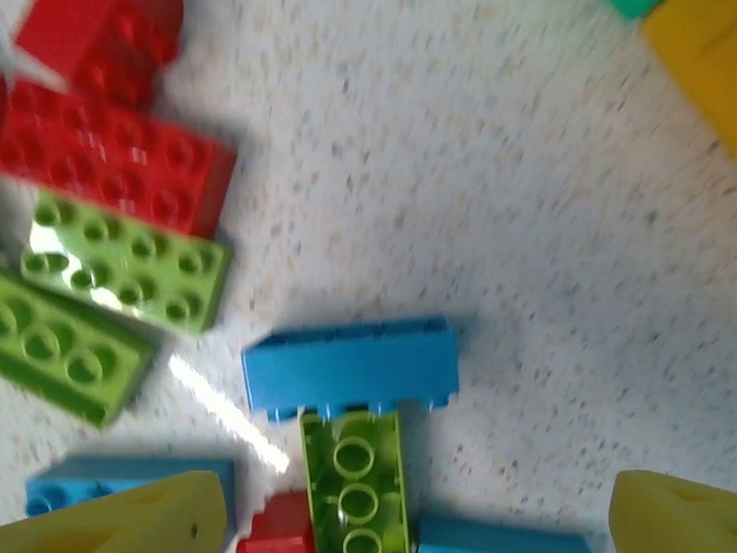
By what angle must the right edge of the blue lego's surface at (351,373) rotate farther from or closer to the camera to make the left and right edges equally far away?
Turn it 7° farther from the camera

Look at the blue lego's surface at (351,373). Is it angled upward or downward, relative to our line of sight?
Downward

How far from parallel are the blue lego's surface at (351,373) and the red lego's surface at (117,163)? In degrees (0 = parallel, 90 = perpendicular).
4°

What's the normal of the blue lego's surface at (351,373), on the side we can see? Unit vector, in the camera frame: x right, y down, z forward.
(-0.09, 0.08, -0.99)

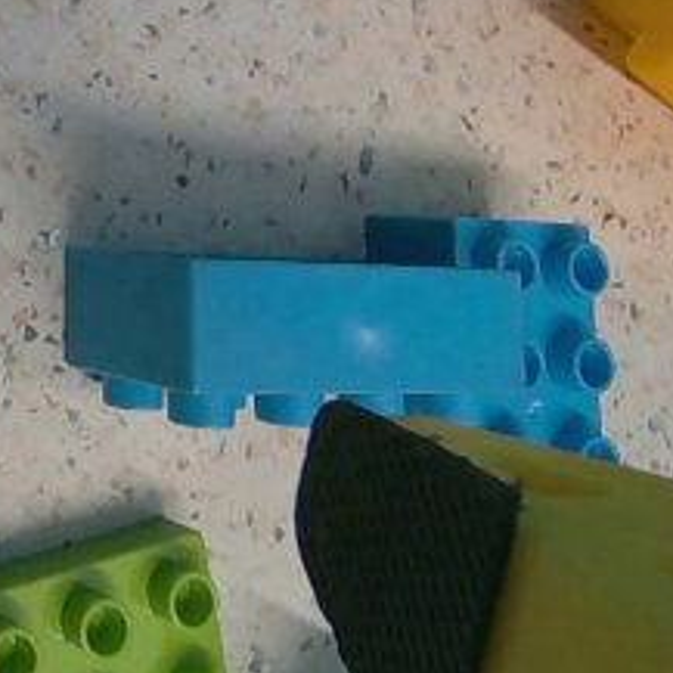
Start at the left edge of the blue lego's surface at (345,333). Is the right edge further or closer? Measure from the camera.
Further

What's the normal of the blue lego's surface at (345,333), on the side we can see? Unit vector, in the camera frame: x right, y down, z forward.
(0.70, 0.06, -0.72)

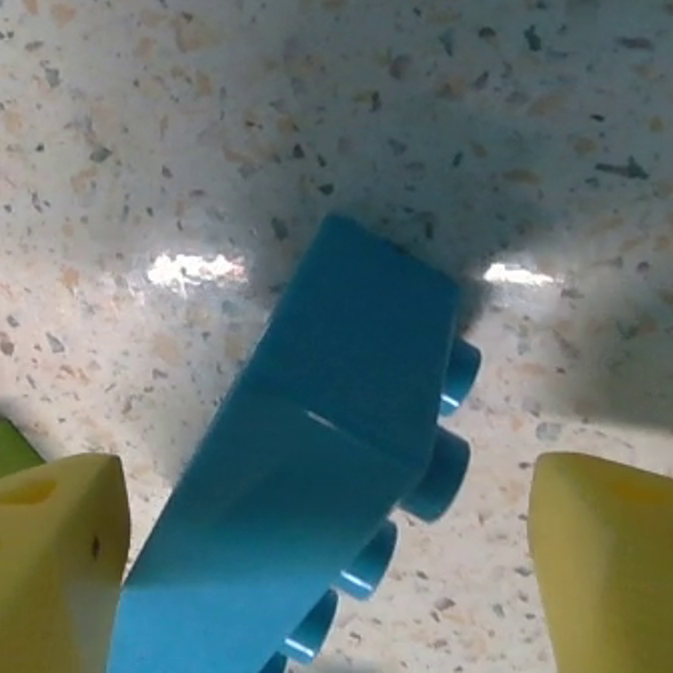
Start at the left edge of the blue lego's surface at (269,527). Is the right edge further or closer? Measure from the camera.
Closer

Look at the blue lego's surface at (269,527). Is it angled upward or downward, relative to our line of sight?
Downward

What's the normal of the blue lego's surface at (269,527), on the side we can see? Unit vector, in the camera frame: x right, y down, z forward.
(-0.20, 0.60, -0.78)

